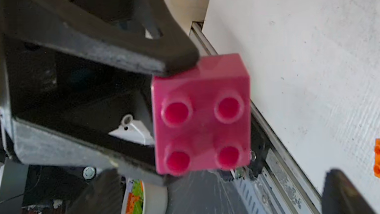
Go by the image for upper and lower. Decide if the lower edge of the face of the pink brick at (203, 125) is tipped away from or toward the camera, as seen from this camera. away
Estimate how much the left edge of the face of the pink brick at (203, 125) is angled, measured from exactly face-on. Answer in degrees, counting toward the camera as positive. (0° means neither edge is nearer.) 6
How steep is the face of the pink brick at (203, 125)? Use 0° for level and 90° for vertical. 75 deg
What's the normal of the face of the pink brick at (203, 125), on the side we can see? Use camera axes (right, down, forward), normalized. x=0.05, y=0.48, z=-0.88
